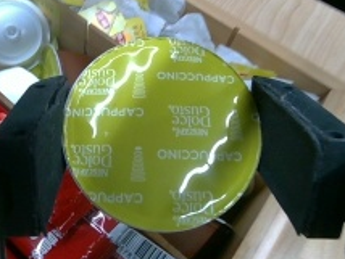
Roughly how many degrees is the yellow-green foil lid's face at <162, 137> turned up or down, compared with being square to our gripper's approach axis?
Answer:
up by 31°
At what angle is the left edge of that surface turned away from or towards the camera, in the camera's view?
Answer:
towards by 8°
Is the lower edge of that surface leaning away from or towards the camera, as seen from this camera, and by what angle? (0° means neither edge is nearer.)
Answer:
towards by 4°
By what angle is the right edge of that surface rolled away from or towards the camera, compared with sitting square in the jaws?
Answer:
away by 2°
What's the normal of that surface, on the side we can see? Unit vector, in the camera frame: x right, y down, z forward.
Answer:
[0.16, -0.09, -0.98]
